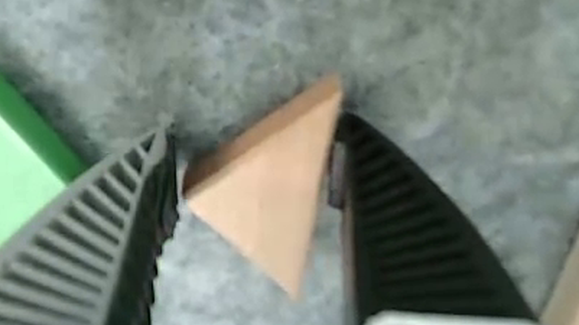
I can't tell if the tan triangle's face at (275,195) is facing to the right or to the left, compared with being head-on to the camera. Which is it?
right
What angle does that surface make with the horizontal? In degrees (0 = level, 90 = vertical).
6°
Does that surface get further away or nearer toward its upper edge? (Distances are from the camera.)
nearer
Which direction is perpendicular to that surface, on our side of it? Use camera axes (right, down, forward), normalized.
x=0.14, y=0.56, z=-0.82
